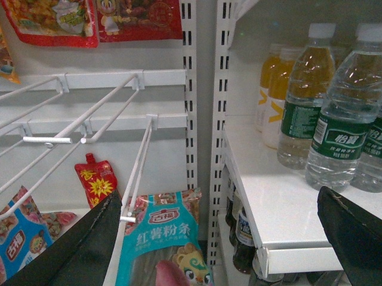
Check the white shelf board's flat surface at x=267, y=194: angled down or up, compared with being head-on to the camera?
up

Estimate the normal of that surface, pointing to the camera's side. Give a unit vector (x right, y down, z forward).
[-0.03, -0.89, -0.46]

